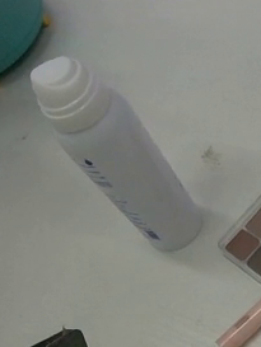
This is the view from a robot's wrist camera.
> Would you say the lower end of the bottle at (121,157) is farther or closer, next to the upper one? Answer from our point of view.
farther
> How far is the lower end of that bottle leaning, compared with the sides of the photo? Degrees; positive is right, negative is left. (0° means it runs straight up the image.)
38
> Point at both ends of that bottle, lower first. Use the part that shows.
(188,244) and (45,60)
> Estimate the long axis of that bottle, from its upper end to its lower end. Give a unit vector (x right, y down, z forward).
x=0.46, y=0.59, z=0.67
